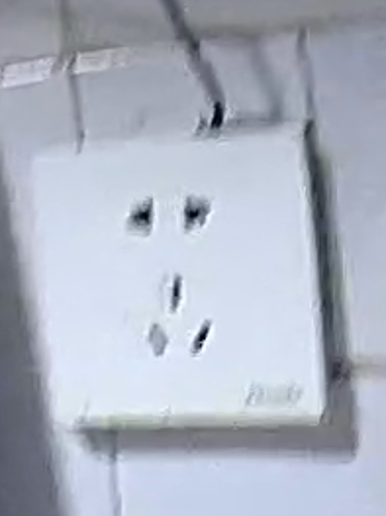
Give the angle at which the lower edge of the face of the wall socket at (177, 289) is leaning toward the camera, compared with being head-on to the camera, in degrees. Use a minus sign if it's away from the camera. 6
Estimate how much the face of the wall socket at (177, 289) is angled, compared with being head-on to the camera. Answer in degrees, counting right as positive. -24
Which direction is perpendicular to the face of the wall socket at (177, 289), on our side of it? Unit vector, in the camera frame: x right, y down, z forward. x=-0.39, y=-0.12, z=-0.91
